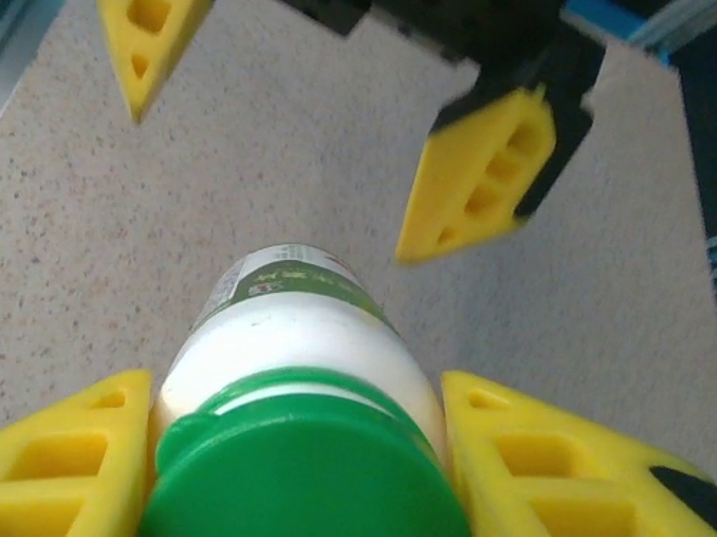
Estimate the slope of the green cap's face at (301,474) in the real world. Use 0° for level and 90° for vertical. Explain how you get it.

Normal (right, down, forward): (0.13, 0.07, -0.99)
Up: (0.45, -0.29, -0.84)
Result: 29°

